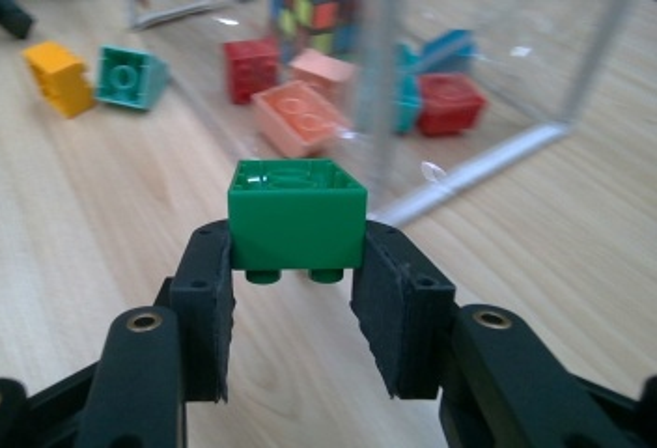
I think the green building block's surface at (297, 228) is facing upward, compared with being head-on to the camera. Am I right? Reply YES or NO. NO
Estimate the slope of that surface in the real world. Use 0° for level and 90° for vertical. 52 degrees
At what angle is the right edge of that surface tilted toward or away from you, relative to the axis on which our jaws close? 0 degrees
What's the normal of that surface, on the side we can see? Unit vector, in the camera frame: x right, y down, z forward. (0.16, 0.26, -0.95)
